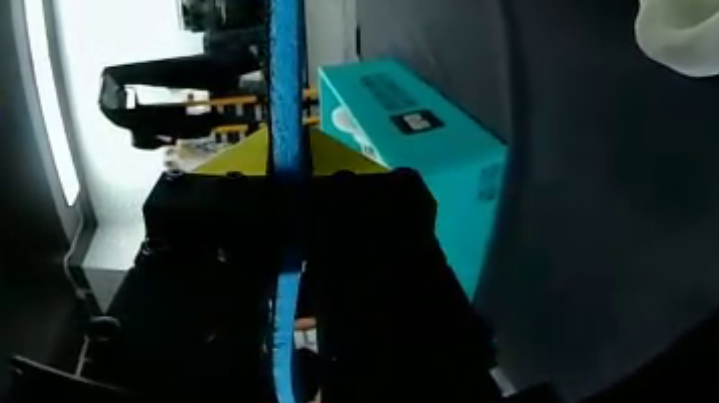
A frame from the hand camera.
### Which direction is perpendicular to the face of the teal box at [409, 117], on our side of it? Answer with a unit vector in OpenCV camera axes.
(-0.01, -0.79, -0.62)

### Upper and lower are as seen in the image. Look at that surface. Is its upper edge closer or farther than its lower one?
Farther

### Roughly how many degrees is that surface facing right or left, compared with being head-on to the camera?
2 degrees right

